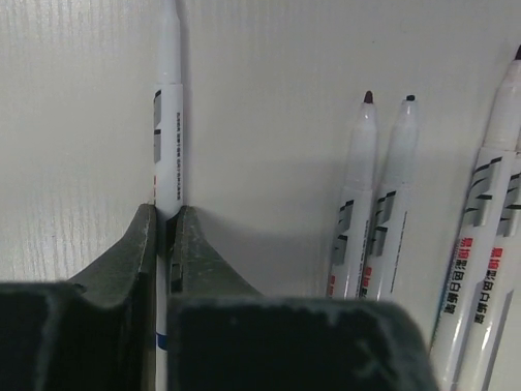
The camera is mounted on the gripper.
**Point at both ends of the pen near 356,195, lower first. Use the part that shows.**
340,299 and 371,91

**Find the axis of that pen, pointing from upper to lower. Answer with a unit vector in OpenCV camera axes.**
(-0.12, 0.98, 0.18)

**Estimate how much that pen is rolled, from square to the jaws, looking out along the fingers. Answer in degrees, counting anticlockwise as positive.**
-7

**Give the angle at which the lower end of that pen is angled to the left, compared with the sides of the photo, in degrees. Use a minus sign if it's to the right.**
8

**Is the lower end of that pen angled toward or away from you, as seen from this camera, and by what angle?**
Away from me by 9 degrees.

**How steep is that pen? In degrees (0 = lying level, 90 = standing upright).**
4 degrees.

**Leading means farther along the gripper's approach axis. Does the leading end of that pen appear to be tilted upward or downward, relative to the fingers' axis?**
Upward.

